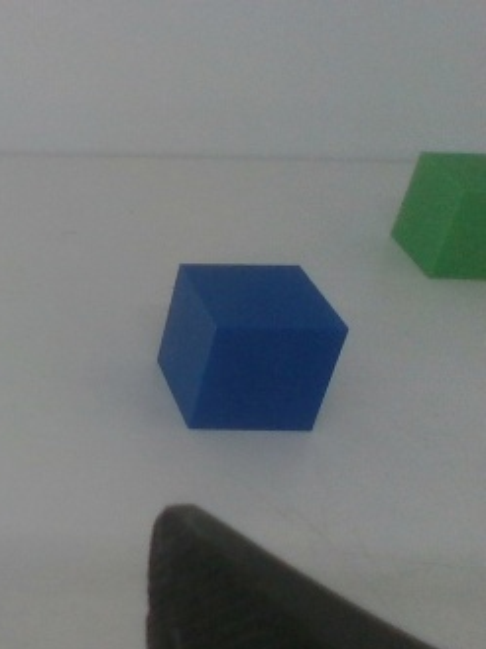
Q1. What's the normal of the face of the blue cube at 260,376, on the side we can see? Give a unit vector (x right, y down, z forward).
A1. [0.27, 0.59, -0.76]

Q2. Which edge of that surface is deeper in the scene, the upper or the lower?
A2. lower

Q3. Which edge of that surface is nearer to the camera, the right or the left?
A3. left

